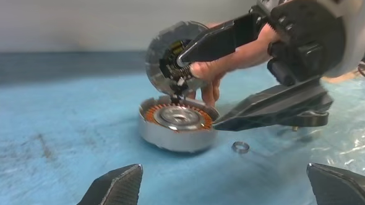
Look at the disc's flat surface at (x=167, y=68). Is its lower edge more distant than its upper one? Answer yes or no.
Yes
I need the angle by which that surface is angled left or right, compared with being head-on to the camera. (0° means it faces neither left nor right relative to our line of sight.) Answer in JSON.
{"direction": "left", "degrees": 11}
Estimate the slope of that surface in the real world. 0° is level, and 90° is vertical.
81 deg
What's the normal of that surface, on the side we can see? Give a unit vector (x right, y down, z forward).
[-0.13, 0.51, -0.85]
